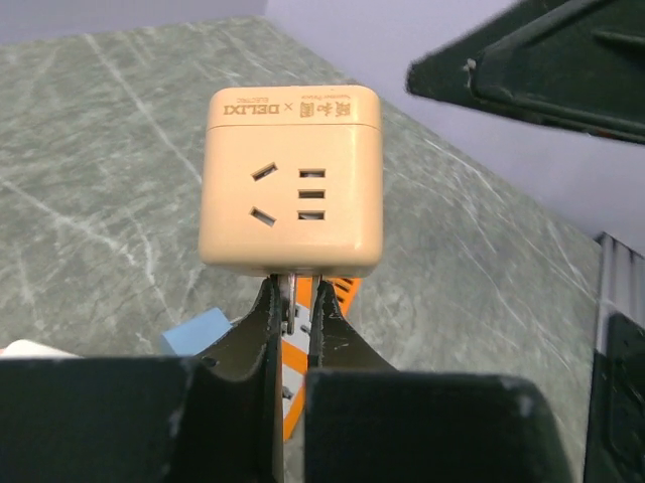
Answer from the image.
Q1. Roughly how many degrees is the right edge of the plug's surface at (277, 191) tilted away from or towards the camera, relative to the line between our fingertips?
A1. Towards by 3 deg

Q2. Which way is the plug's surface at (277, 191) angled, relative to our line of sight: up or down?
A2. Up

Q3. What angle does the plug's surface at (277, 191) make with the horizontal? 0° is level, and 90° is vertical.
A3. 40 deg

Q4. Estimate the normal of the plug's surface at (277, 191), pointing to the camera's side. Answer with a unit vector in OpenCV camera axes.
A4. x=-0.06, y=-0.17, z=-0.98

